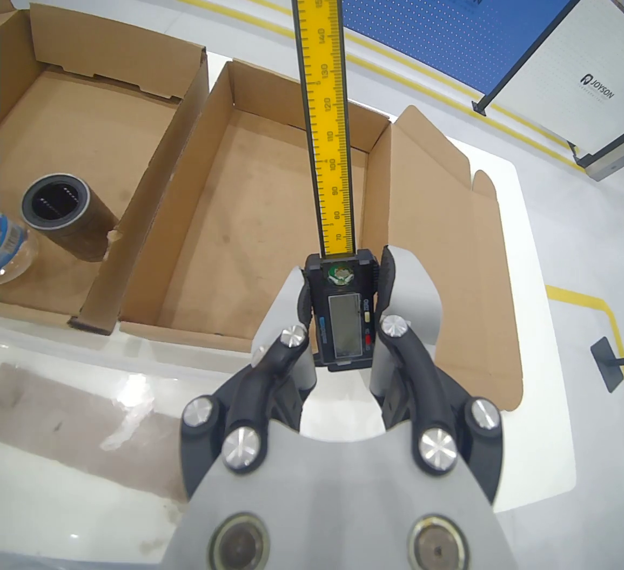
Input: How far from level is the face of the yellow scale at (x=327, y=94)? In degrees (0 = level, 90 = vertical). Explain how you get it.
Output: Normal (right, down, forward): x=-0.02, y=0.52, z=-0.86
Up: x=0.22, y=-0.27, z=-0.94
Result: 49°
